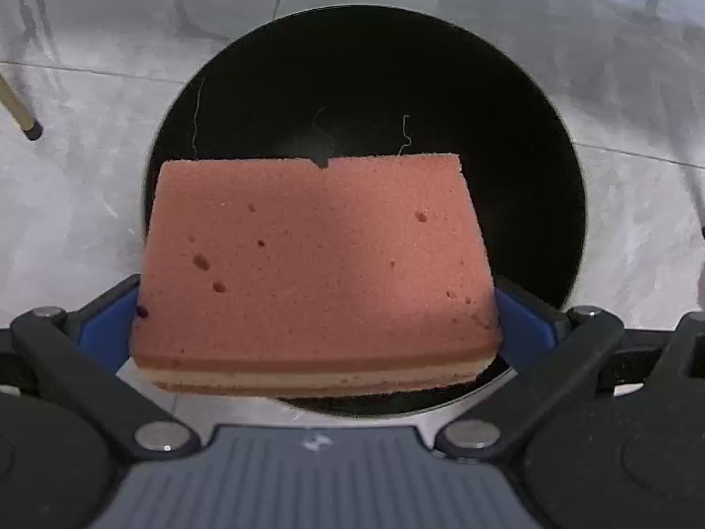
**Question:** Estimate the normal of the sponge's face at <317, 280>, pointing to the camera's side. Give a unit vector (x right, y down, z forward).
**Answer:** (0.12, -0.51, -0.85)

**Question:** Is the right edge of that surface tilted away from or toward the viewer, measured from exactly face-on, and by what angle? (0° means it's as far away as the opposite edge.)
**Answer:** 4 degrees away from the viewer

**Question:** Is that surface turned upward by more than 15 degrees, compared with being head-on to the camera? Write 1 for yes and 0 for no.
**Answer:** 1

